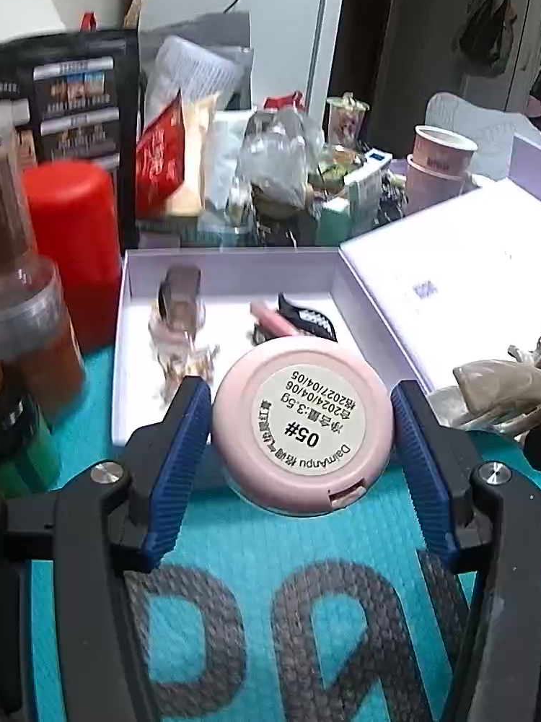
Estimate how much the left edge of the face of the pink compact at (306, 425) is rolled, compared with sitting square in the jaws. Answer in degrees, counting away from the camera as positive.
-9
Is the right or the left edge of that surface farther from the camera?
right
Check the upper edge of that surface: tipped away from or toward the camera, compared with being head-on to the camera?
away
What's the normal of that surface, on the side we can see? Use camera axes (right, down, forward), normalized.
x=0.12, y=-0.40, z=-0.91
